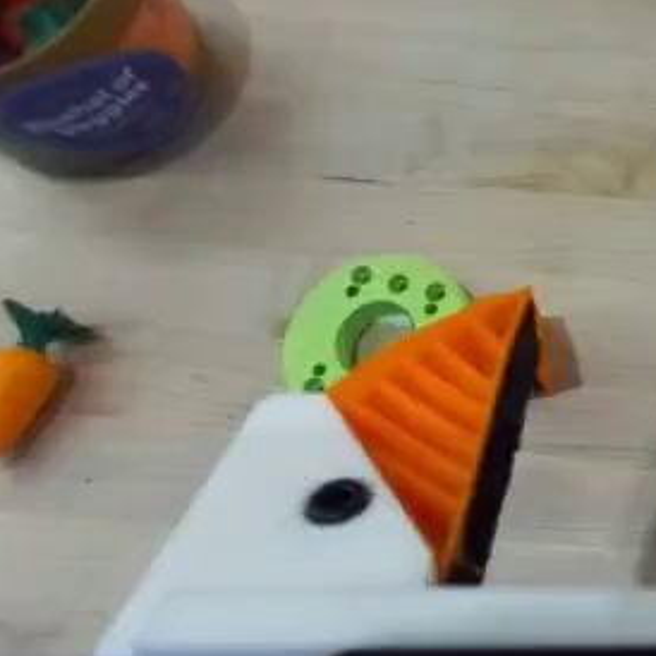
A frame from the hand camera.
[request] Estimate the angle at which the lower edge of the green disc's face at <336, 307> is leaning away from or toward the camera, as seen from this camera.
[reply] 19° toward the camera
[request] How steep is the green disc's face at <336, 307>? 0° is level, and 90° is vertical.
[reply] 3°
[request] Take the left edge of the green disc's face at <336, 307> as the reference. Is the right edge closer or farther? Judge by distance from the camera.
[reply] closer
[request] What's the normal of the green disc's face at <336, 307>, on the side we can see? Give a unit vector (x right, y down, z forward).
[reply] (-0.40, -0.29, -0.87)
